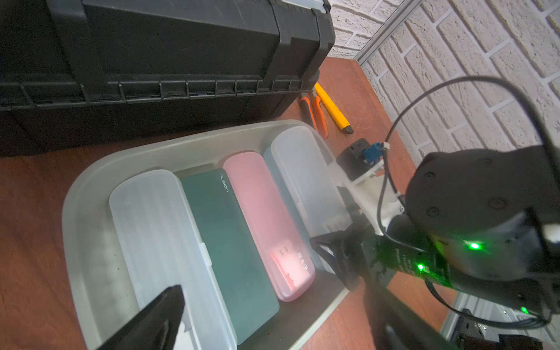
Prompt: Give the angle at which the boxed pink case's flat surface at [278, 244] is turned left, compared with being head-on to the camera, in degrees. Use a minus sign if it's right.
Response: -25

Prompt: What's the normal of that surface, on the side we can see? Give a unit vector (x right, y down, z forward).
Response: (0.42, -0.40, -0.81)

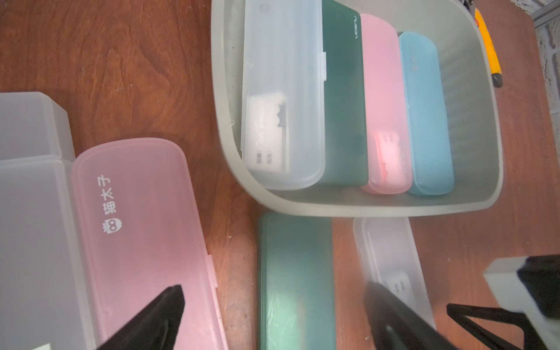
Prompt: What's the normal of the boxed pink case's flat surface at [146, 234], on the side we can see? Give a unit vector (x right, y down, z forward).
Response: (0.43, -0.17, -0.89)

